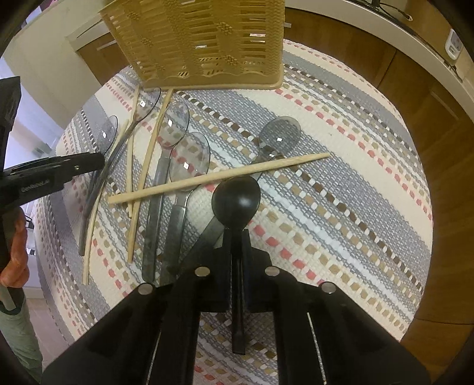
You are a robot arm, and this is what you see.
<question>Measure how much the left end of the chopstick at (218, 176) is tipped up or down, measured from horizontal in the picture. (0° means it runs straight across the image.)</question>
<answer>Down by 12 degrees.</answer>
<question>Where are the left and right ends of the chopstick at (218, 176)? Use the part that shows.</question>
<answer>(108, 202) and (330, 154)</answer>
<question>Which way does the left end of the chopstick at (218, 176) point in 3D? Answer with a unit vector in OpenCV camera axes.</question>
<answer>(-0.98, 0.20, 0.03)</answer>
